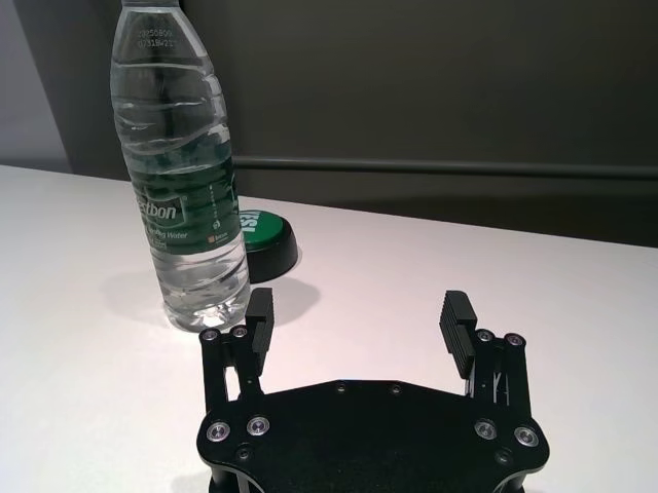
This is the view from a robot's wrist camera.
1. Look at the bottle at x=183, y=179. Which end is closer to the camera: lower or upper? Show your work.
Ends: lower x=214, y=331; upper x=146, y=0
Axis, upper to lower (right, down, forward): x=0.03, y=0.88, z=0.47
Result: Upper
